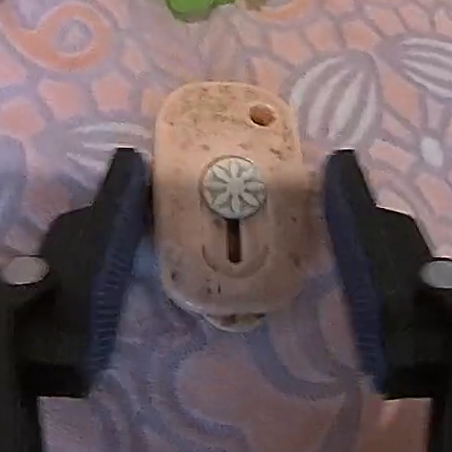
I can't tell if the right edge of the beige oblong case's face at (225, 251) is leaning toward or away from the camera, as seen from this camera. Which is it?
away from the camera

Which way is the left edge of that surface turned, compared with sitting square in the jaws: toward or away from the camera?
toward the camera

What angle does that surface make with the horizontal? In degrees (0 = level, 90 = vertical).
6°

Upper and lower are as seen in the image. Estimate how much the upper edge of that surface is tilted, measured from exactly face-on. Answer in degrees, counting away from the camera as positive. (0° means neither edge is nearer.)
8

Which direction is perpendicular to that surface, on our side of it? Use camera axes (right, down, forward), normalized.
[0.24, -0.17, -0.96]

